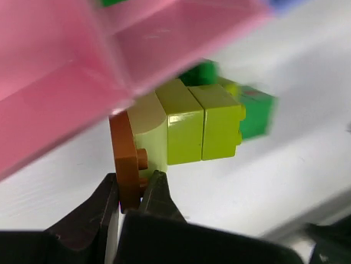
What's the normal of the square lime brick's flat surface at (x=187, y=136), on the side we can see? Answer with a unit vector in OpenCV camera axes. x=0.28, y=0.44, z=-0.85
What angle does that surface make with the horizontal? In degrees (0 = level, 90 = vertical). 15 degrees
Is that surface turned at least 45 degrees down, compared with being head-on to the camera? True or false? False
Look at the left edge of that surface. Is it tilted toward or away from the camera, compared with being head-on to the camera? Toward
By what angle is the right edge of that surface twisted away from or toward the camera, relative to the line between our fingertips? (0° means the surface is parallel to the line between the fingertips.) Away by 9 degrees
